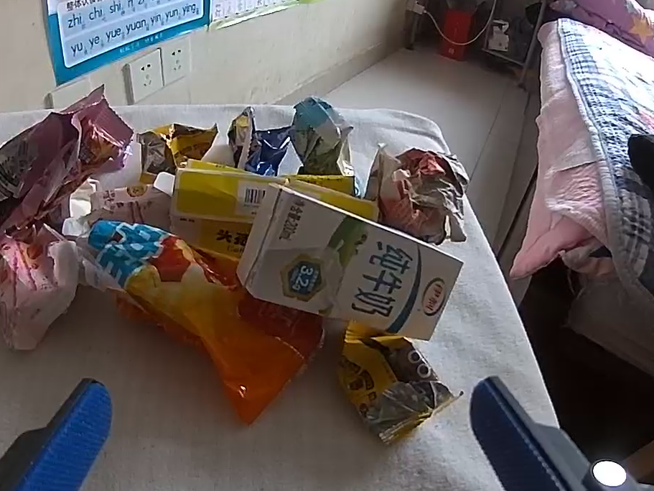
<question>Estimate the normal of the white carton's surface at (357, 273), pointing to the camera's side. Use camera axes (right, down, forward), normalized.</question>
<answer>x=0.36, y=0.24, z=-0.90</answer>
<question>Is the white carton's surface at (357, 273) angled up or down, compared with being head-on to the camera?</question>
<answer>down</answer>
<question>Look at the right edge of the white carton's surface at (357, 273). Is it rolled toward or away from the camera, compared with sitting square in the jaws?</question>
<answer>away</answer>
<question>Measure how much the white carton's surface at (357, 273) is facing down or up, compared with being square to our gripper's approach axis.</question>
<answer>1 deg down</answer>
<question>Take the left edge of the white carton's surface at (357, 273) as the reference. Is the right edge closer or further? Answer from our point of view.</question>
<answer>further</answer>
